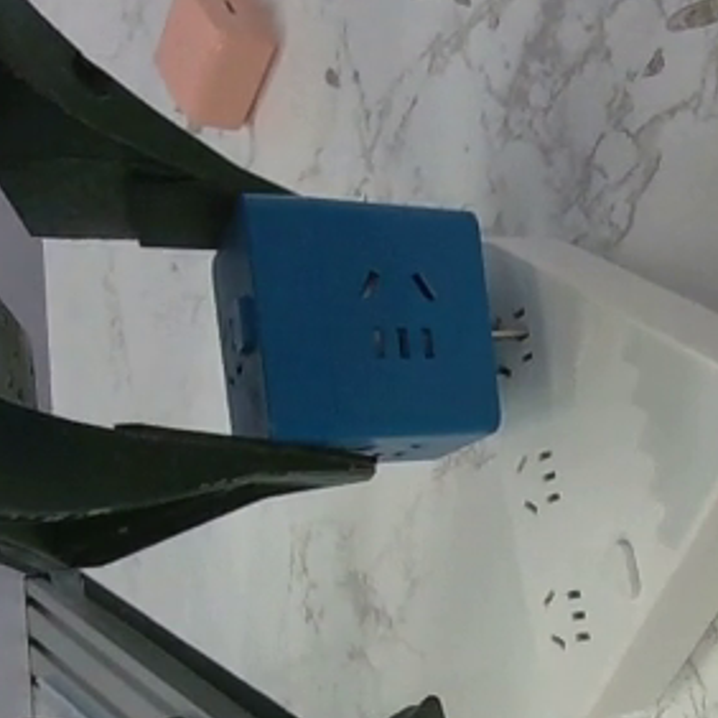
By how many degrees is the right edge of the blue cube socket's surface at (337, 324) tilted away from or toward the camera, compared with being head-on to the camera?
Away from the camera by 14°
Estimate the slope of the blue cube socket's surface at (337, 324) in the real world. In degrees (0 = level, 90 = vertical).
71°
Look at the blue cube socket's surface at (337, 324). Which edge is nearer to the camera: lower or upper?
The lower edge
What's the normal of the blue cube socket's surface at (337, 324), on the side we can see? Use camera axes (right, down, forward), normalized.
x=0.24, y=-0.21, z=-0.95
